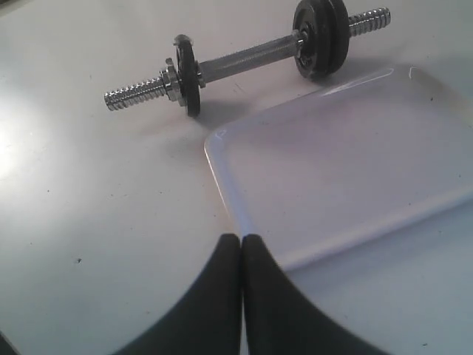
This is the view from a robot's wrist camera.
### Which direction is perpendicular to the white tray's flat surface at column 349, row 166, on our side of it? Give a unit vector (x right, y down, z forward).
x=-0.20, y=-0.68, z=-0.71

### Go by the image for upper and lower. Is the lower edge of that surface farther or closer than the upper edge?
Closer.

